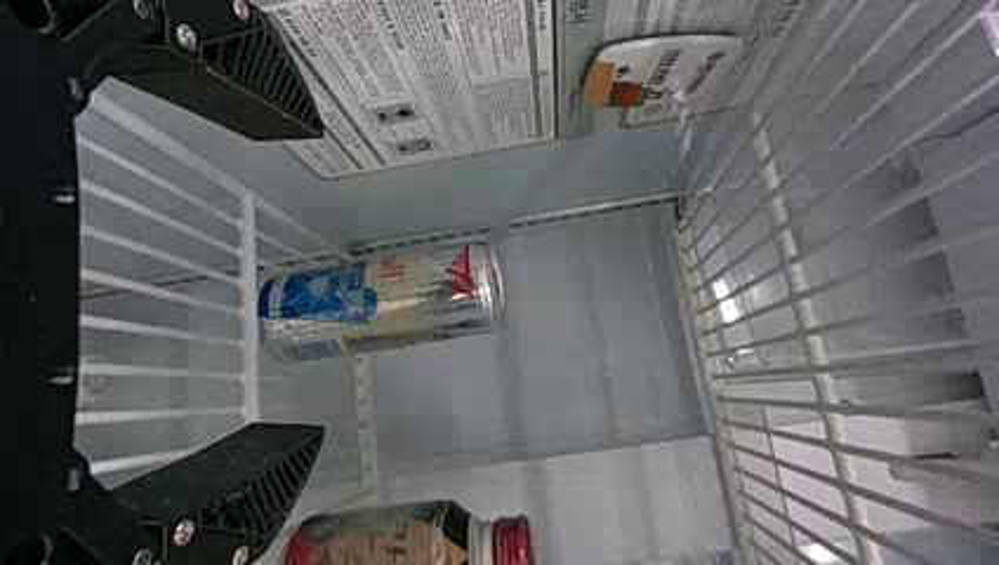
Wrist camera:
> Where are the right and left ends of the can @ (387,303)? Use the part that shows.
(502,285) and (261,324)
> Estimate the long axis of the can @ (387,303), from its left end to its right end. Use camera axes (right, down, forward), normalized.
(0.98, -0.16, -0.07)
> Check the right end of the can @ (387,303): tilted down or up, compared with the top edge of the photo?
Up.
